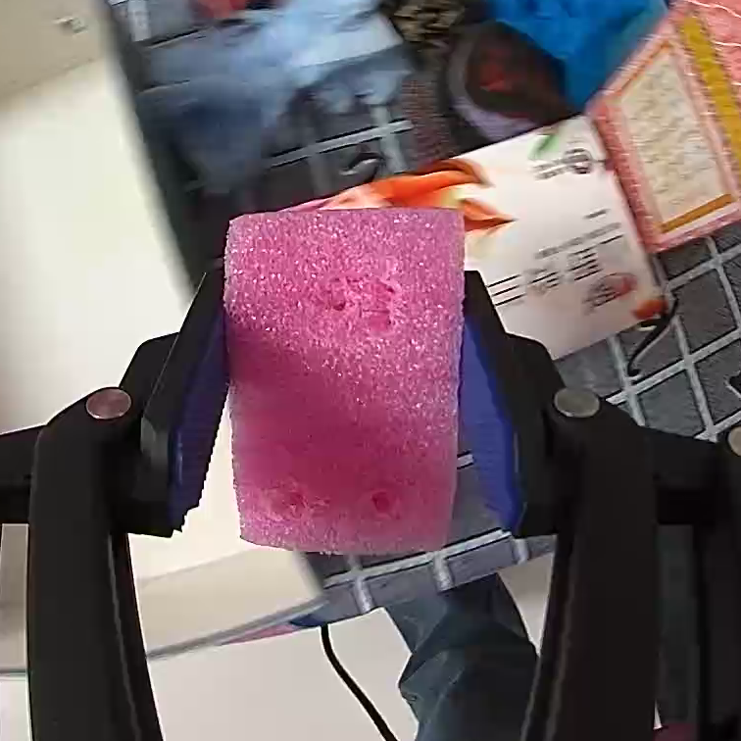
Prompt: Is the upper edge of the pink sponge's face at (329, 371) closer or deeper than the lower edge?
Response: closer

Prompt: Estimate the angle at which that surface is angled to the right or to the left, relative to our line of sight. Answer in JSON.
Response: {"direction": "left", "degrees": 4}

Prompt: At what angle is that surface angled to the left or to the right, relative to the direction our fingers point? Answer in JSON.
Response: {"direction": "left", "degrees": 4}

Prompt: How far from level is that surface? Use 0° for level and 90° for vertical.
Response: 8°

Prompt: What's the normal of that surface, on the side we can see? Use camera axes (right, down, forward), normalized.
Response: x=0.00, y=0.20, z=-0.98

